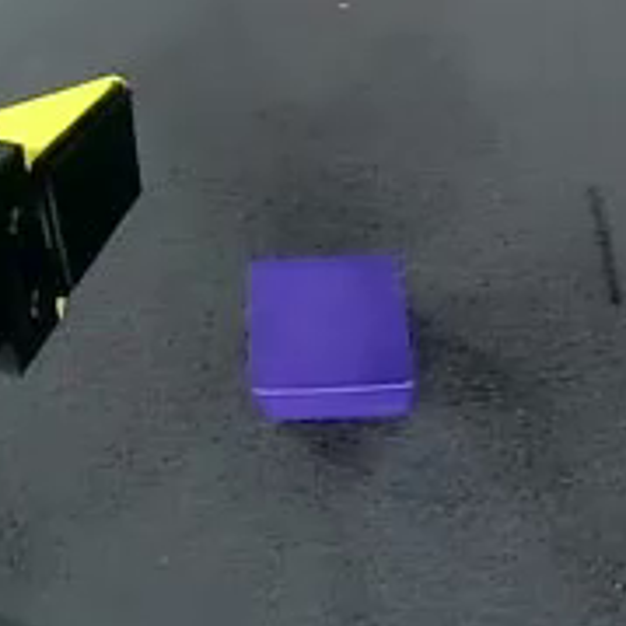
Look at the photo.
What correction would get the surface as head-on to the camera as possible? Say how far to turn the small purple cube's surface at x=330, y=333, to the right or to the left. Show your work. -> Normal (right, down, forward): [-0.05, -0.32, -0.95]
Result: Turn it 2° right.
